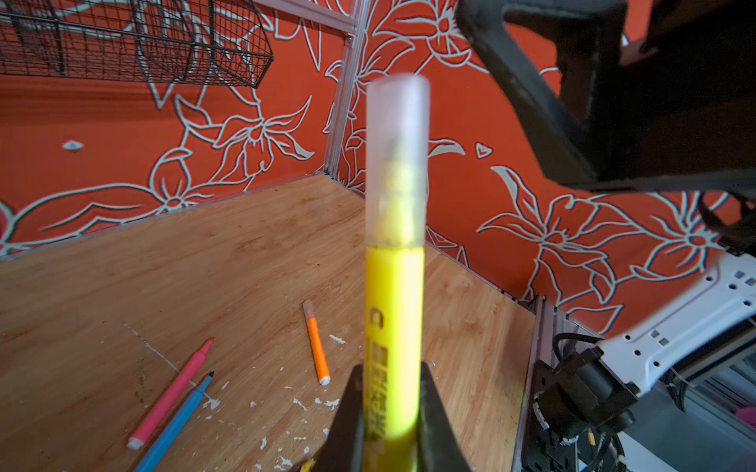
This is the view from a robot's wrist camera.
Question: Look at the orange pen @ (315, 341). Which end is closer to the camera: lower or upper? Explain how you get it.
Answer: Ends: upper (306, 299); lower (325, 385)
Axis, lower to upper (right, down, forward): [-0.37, -0.62, 0.69]
Result: lower

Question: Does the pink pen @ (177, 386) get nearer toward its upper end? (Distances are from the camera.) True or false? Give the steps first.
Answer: Ends: upper (213, 337); lower (131, 449)
Axis, lower to upper (right, down, forward): [0.14, -0.54, 0.83]
Result: false

